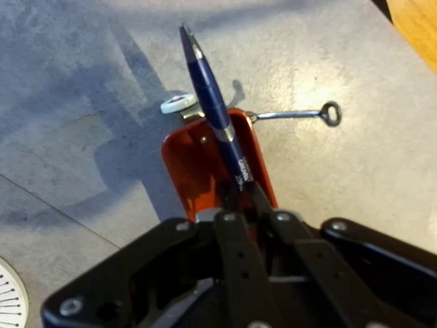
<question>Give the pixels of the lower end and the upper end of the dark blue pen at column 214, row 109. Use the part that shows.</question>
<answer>column 245, row 189 and column 181, row 24</answer>
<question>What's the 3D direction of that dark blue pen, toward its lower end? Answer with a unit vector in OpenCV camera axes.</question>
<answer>(0.33, 0.80, 0.50)</answer>
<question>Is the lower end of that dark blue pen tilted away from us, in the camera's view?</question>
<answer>yes</answer>
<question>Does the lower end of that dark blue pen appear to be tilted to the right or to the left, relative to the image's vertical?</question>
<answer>right</answer>
